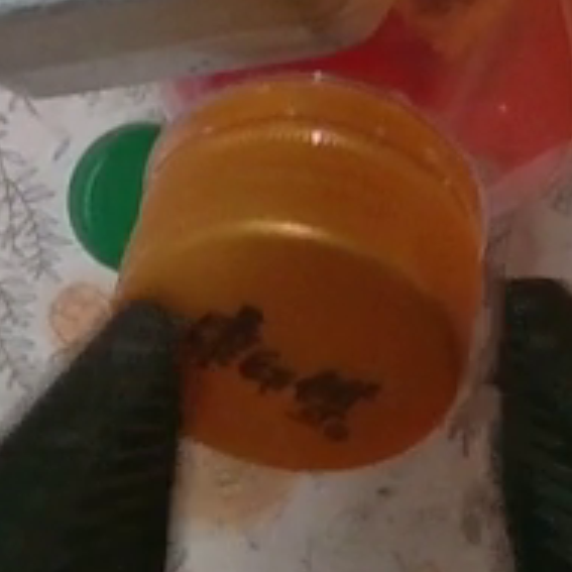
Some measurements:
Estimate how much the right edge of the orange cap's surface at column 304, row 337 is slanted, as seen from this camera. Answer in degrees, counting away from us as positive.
-7
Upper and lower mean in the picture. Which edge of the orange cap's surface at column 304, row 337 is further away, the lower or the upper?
the lower edge
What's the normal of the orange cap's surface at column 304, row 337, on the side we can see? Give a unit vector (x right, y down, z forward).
x=-0.10, y=0.66, z=-0.75
